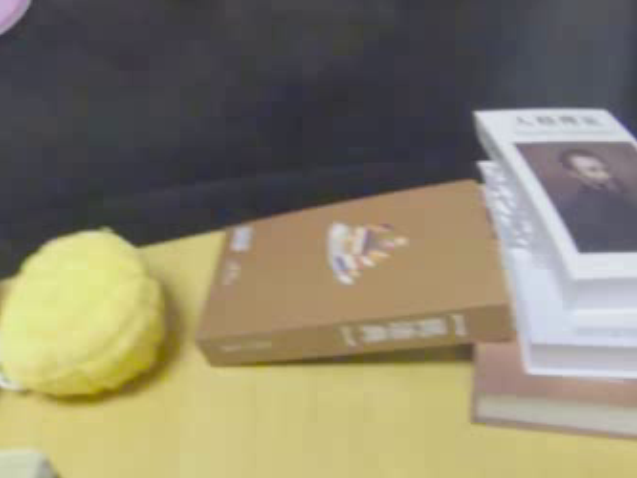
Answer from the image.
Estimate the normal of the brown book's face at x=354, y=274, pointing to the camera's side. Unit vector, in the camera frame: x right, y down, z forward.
(-0.33, -0.78, -0.53)

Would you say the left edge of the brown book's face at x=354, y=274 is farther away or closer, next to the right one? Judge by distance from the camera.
Farther away

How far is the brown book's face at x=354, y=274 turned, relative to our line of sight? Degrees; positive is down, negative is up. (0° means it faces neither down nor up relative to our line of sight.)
-52

